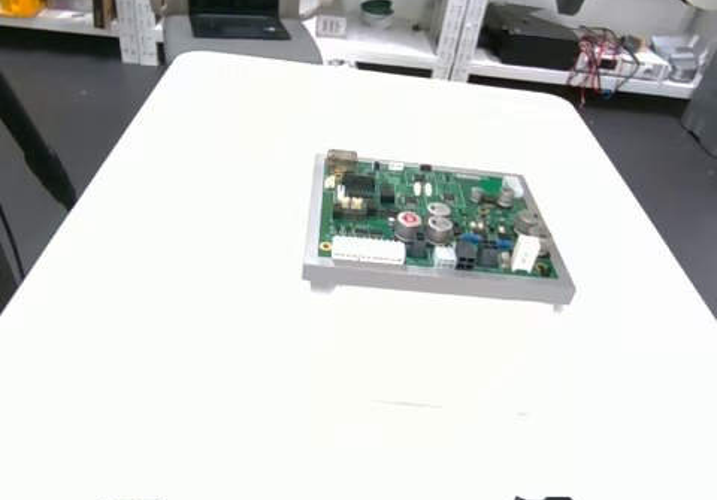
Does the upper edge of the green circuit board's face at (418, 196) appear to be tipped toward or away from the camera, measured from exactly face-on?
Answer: away
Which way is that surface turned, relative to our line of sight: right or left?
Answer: right
